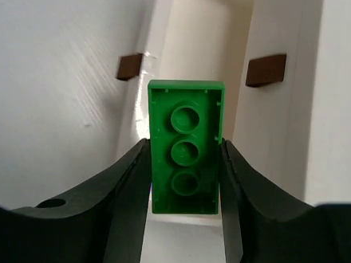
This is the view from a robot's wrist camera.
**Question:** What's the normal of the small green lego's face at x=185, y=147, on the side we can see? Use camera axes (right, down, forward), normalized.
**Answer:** (-0.01, 0.37, -0.93)

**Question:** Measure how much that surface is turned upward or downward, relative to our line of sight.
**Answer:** Down by 25°.

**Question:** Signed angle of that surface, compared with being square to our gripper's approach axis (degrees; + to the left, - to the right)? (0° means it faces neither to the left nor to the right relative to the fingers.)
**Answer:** -4

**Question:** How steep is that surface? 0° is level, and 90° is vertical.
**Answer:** 29°.

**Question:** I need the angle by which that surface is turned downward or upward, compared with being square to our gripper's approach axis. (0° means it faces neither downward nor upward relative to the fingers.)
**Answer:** Up by 33°.

